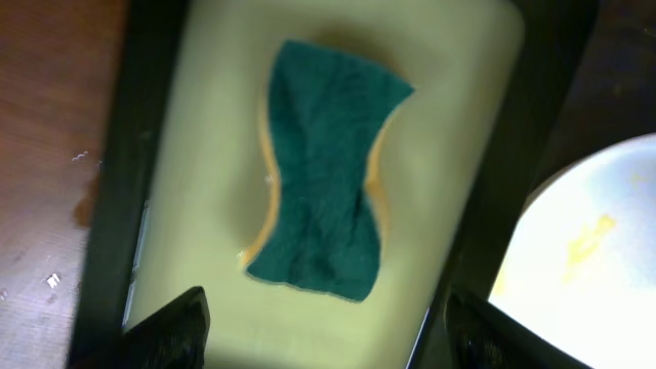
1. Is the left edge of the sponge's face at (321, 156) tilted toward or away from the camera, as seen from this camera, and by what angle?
5 deg away
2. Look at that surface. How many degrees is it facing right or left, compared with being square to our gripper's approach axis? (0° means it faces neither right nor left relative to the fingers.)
3 deg left
